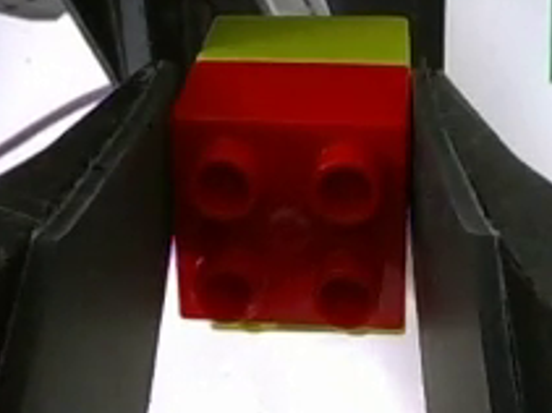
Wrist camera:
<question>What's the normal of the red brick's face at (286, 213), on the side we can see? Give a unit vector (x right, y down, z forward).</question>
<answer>x=-0.12, y=0.40, z=-0.91</answer>
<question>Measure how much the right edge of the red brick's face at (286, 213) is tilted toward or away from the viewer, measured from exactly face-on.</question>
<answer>Toward by 7°</answer>
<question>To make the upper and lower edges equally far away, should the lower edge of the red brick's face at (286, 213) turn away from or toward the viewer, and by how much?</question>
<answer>Turn it toward the viewer by 24°</answer>
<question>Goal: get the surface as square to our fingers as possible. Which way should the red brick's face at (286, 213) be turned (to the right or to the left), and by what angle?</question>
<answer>Turn it right by 5°</answer>
